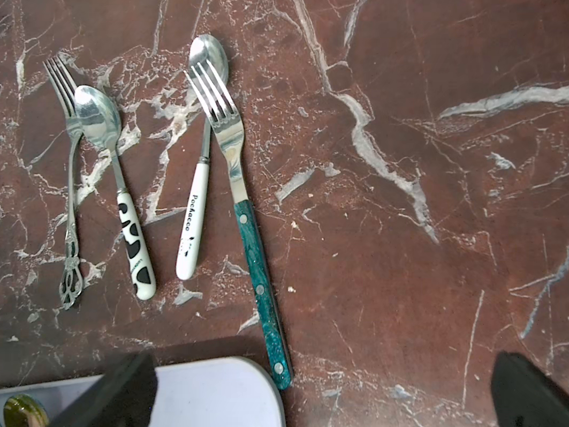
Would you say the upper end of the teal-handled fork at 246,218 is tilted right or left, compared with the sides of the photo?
Left.

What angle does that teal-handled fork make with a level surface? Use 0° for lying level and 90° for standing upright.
2°.

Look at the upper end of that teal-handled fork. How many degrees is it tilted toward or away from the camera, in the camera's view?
17° away from the camera.

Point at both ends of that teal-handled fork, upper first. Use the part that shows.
210,59 and 284,389

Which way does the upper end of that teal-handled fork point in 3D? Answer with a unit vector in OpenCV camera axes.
[-0.26, -0.94, 0.23]

